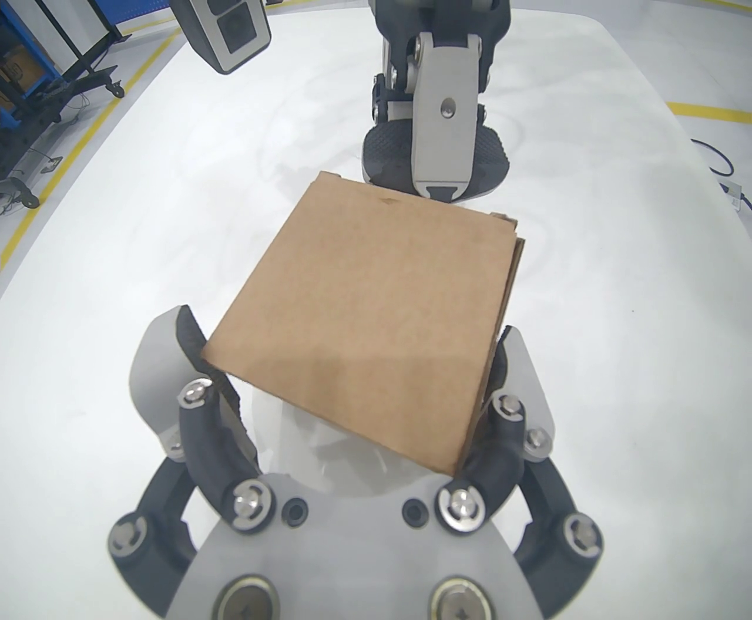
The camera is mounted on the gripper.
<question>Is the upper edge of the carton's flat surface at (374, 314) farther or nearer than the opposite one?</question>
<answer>farther</answer>
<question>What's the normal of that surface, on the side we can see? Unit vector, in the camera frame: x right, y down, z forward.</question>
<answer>[0.05, -0.37, -0.93]</answer>
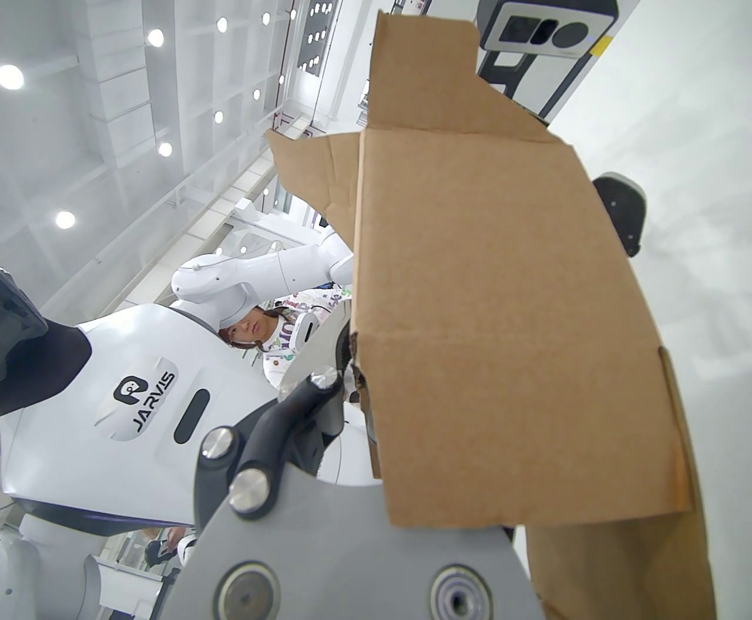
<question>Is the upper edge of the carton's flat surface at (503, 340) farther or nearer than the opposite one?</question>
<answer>farther</answer>
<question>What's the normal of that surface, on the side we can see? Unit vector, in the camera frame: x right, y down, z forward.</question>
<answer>[0.02, -0.43, -0.90]</answer>
